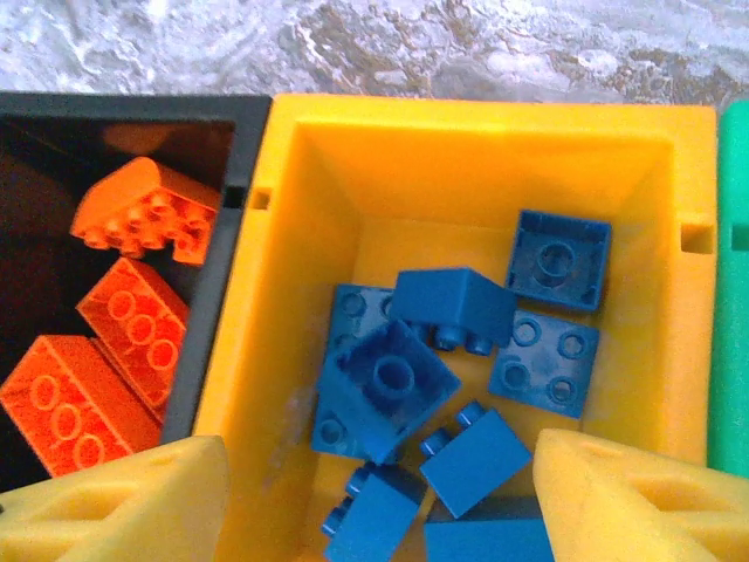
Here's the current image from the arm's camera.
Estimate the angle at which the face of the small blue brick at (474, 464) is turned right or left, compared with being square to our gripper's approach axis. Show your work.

Normal (right, down, forward): x=-0.23, y=-0.21, z=-0.95
Fingers: x=0.00, y=-0.43, z=0.91
Result: 16 degrees left

